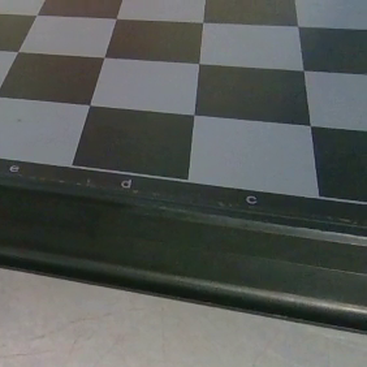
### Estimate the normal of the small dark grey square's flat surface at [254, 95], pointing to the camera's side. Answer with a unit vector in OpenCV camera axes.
x=0.21, y=-0.77, z=-0.60

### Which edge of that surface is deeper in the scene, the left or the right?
The right edge.

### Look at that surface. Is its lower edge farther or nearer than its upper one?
Nearer.

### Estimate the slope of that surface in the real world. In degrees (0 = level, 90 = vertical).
1 degree.

